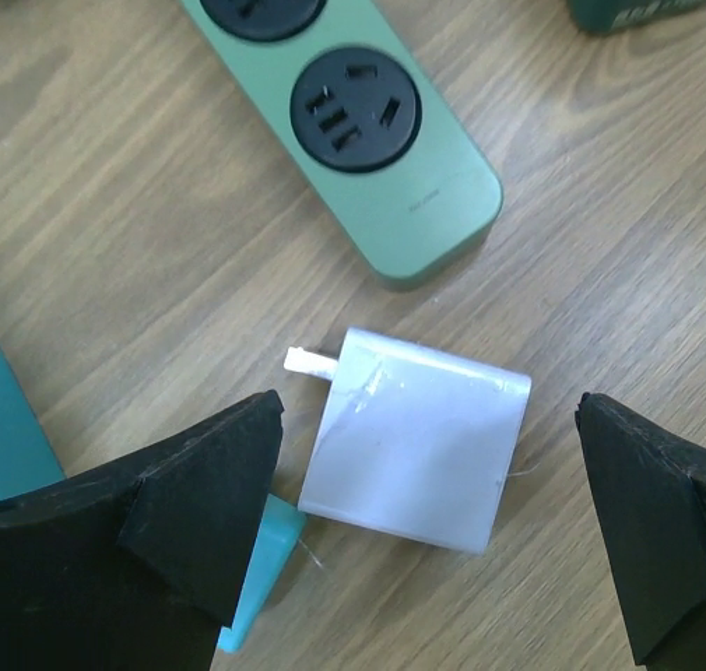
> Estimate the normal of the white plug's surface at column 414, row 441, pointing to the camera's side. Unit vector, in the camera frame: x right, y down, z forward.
x=-0.12, y=0.00, z=-0.99
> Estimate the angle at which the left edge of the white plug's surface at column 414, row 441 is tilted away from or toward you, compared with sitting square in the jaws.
Toward me by 3 degrees.
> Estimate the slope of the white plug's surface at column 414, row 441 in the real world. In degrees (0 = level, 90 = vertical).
2 degrees.
